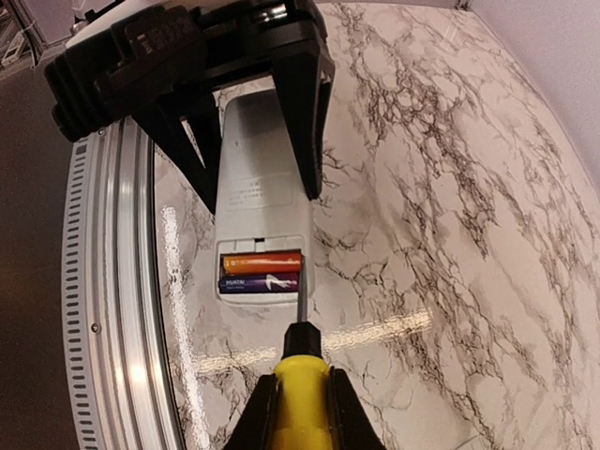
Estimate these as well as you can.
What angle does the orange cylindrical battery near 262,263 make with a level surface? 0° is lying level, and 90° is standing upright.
14°
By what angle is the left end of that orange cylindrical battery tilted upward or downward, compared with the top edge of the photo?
down by 2°
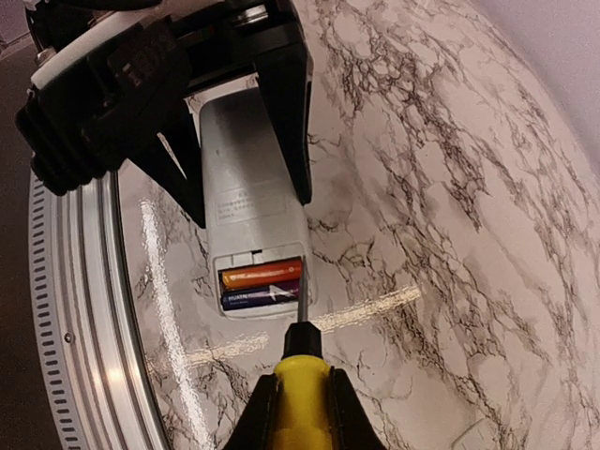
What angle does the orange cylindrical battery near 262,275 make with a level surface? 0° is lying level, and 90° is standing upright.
12°
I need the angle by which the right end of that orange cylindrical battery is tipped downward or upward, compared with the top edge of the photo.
up by 10°
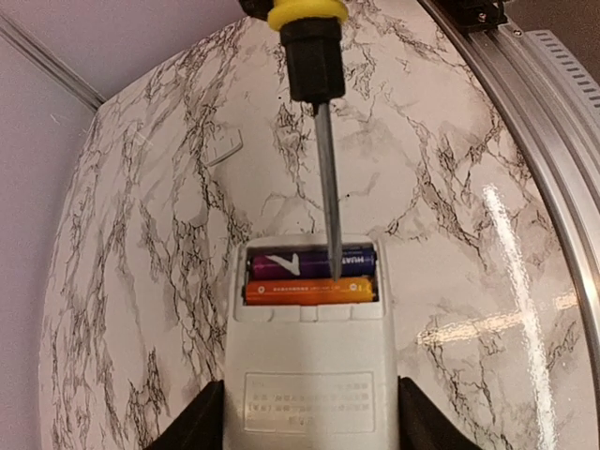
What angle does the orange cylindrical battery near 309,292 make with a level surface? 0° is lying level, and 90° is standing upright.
15°
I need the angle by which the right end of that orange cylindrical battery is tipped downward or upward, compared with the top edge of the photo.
up by 2°
